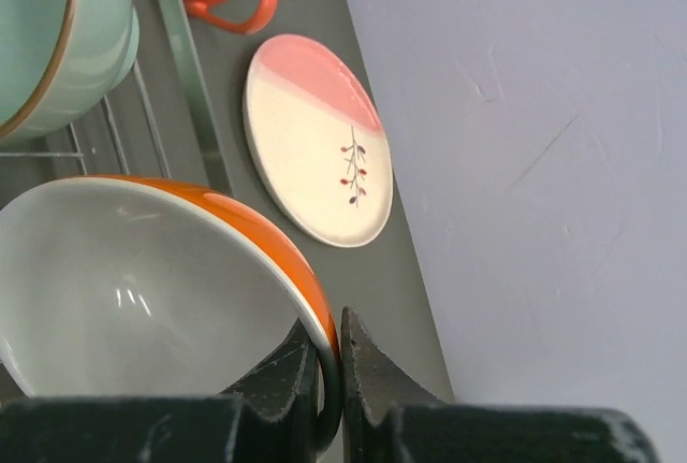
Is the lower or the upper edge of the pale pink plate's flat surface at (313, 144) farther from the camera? The upper edge.
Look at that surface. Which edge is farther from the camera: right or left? The right edge.
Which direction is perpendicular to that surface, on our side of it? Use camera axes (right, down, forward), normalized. [0.76, -0.21, -0.61]
